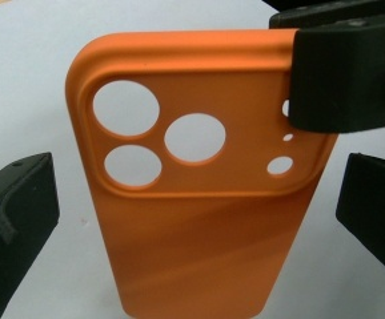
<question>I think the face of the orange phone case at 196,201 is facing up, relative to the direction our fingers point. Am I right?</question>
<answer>no</answer>
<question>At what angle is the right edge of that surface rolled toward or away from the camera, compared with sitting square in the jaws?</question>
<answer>0 degrees</answer>
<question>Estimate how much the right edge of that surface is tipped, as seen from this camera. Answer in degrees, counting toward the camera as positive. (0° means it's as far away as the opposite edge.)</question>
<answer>-6</answer>
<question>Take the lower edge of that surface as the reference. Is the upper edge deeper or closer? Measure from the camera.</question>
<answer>closer</answer>
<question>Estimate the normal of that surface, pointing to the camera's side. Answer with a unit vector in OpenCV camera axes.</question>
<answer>(0.06, 0.62, -0.78)</answer>
